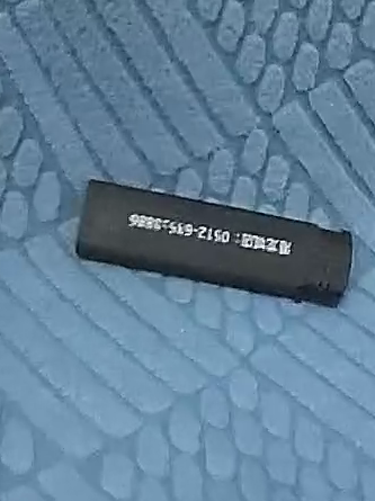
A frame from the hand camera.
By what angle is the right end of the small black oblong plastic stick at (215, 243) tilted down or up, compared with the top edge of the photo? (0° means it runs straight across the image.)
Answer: Down by 11°.
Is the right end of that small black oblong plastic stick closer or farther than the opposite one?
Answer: Farther.
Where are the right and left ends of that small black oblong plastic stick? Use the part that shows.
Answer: (351, 271) and (79, 217)
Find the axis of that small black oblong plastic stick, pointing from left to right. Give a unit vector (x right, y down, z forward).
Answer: x=0.97, y=0.19, z=0.13
